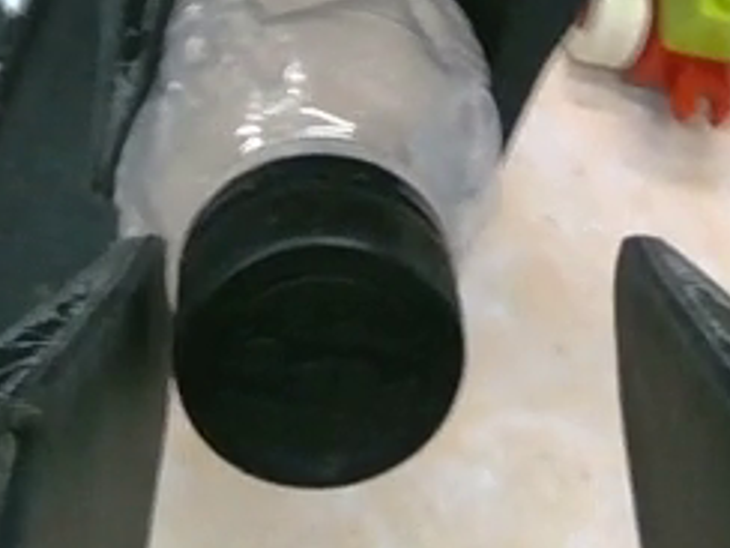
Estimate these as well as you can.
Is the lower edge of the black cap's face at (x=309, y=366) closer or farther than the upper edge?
farther
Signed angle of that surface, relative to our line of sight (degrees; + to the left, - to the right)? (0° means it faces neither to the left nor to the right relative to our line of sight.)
-4
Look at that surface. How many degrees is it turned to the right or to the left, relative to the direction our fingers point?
9° to the right
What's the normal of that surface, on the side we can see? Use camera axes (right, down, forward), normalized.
[0.10, 0.49, -0.87]
